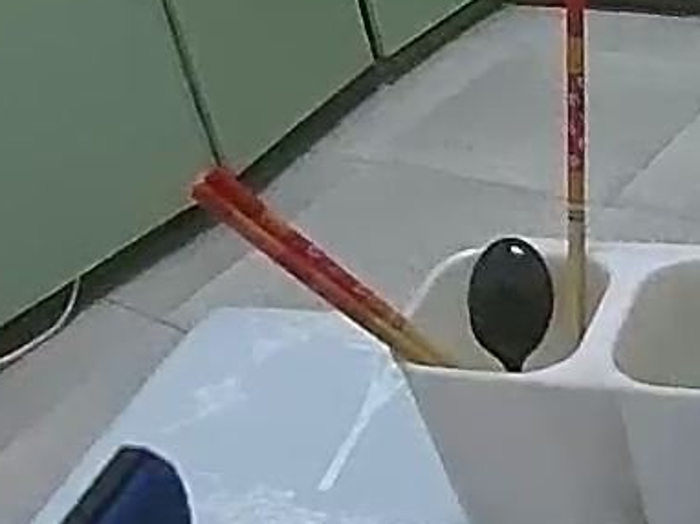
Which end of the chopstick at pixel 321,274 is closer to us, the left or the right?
Left
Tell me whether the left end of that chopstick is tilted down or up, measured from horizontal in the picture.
Up
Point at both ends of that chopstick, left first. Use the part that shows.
200,177 and 445,368
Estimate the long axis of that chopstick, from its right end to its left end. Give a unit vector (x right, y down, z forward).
[-0.68, -0.54, -0.49]
